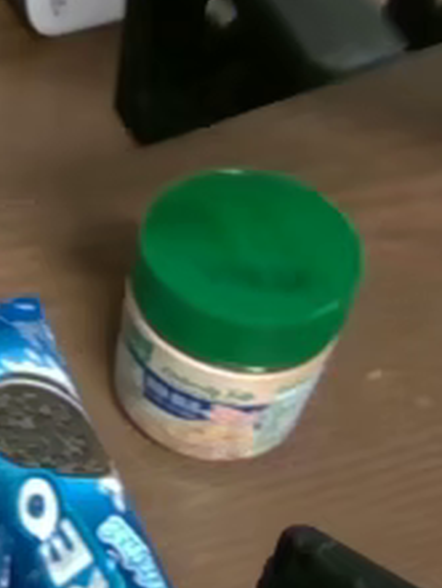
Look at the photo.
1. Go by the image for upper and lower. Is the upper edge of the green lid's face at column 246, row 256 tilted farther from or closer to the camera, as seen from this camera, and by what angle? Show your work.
Normal (right, down, forward): [0.18, -0.59, -0.79]
Result: Farther by 40 deg.
